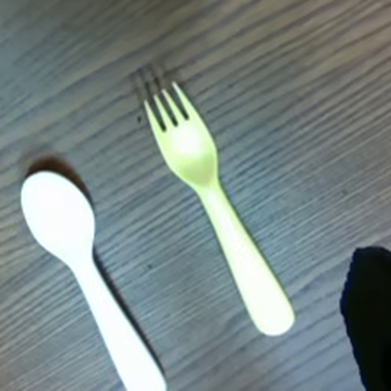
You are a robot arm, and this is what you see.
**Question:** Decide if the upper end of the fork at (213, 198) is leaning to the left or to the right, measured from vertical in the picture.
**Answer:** Left.

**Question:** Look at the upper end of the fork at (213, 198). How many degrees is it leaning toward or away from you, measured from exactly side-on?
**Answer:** Toward by 33°.

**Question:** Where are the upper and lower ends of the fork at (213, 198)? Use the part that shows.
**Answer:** (154, 78) and (281, 334)

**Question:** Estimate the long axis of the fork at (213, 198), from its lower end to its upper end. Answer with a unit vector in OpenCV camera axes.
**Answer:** (-0.38, -0.78, -0.50)

